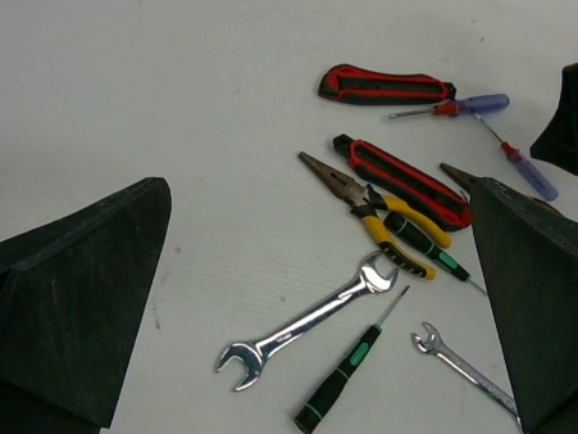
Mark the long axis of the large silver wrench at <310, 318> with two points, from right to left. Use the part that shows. <392, 262> and <220, 379>
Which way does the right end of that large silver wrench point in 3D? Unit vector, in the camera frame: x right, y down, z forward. [0.82, -0.44, 0.37]
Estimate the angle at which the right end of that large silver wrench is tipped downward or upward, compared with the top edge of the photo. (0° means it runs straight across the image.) Up by 34 degrees
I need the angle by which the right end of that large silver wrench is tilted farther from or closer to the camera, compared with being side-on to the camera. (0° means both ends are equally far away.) Farther by 19 degrees
